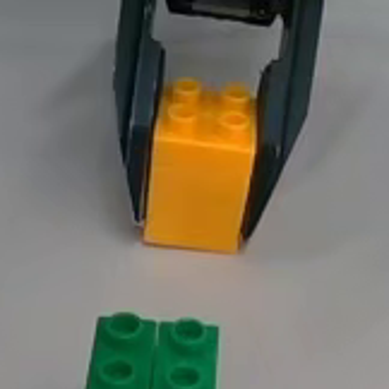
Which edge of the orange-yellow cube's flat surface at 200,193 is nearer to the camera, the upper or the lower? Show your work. Normal (right, down, forward): x=-0.09, y=0.50, z=-0.86
Result: upper
